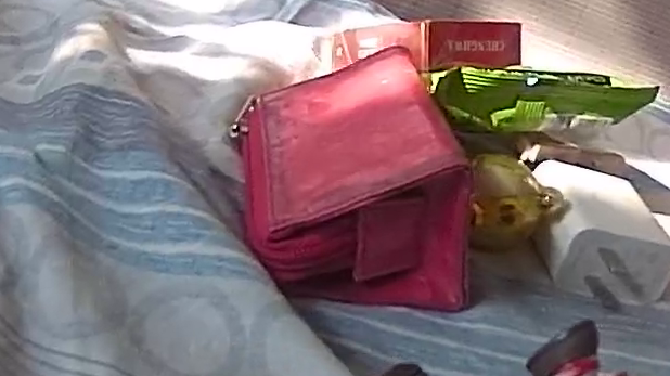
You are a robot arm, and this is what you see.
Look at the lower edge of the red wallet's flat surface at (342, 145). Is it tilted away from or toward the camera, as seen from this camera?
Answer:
toward the camera
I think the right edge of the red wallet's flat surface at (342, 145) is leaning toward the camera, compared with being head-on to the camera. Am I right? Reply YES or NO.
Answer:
YES
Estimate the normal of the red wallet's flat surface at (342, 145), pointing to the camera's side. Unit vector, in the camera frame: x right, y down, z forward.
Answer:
[-0.33, -0.80, -0.50]
